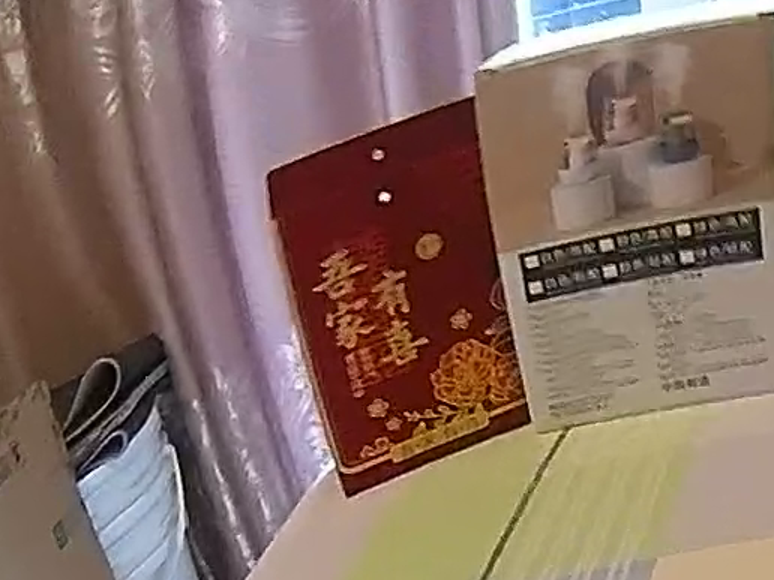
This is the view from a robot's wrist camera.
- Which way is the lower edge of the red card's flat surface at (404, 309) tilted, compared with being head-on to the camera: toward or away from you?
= away
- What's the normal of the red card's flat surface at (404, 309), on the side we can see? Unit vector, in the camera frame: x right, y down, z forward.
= (0.00, 0.22, -0.98)
